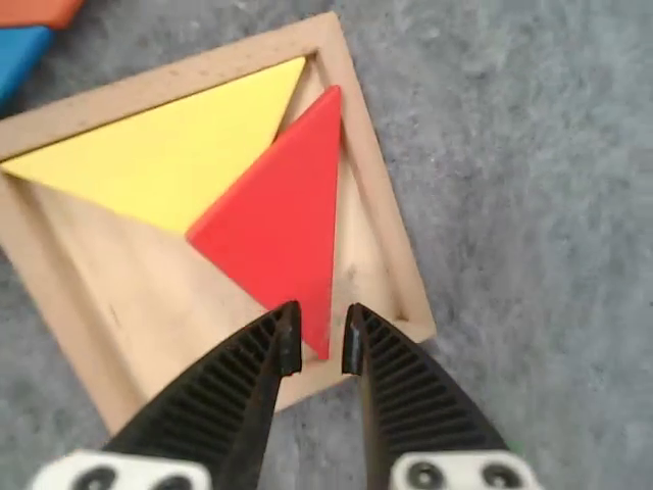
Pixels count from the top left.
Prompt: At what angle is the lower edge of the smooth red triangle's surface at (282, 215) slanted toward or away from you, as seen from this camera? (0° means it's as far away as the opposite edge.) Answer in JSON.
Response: {"direction": "away", "degrees": 11}

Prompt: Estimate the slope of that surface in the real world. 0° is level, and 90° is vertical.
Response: 8°

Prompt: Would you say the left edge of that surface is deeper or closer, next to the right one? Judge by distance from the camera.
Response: closer

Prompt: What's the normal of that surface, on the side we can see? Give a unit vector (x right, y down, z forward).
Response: [0.35, 0.24, -0.90]

